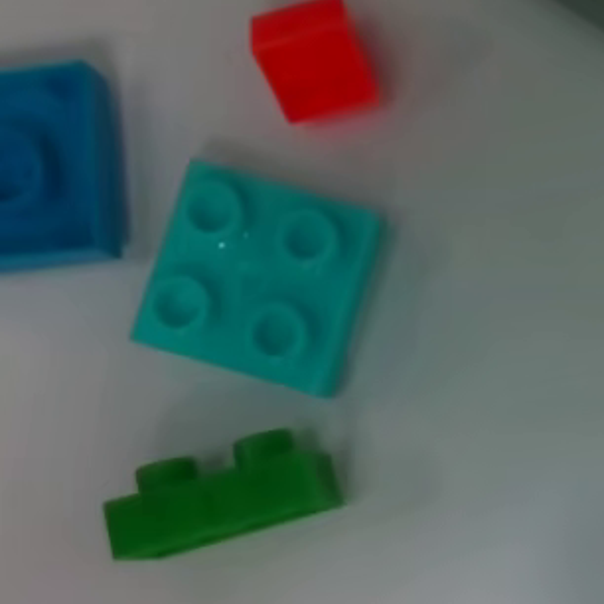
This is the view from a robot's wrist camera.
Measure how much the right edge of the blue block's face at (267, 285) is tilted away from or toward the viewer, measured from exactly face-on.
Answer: 17° toward
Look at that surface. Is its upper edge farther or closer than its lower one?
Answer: Farther
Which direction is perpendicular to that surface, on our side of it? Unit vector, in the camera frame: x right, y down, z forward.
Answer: x=-0.27, y=-0.15, z=-0.95
